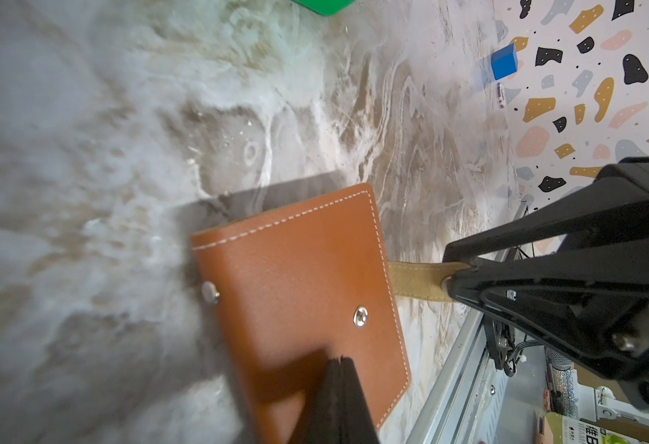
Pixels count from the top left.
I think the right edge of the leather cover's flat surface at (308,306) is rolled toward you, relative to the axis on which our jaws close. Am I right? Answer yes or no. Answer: No.
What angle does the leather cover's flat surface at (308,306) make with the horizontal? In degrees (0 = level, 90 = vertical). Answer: 2 deg.
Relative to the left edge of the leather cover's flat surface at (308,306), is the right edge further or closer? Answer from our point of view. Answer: Further.
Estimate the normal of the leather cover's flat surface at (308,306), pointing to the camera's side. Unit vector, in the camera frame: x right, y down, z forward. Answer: (0.66, -0.07, -0.75)
